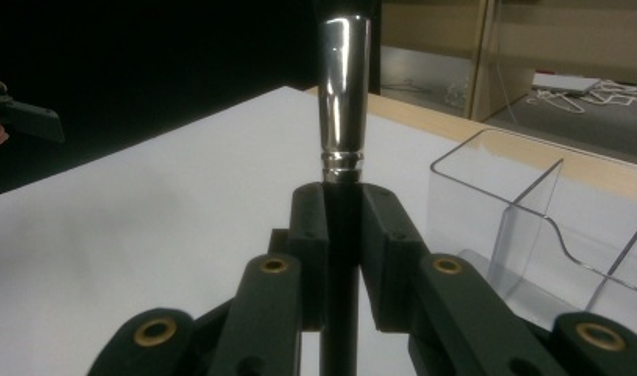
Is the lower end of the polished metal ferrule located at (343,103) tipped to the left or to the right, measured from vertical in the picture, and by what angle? 2 degrees to the left.
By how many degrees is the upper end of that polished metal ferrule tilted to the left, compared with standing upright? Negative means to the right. -8
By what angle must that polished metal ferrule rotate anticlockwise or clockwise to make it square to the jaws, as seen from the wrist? Turn it 1 degree anticlockwise.
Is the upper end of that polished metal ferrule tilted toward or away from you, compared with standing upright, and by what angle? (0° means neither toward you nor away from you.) 24 degrees away from me.
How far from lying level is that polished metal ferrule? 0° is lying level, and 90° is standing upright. 65 degrees.
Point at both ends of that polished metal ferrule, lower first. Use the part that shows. (340,182) and (346,16)
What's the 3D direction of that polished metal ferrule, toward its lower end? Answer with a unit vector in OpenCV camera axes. x=-0.02, y=0.97, z=0.22
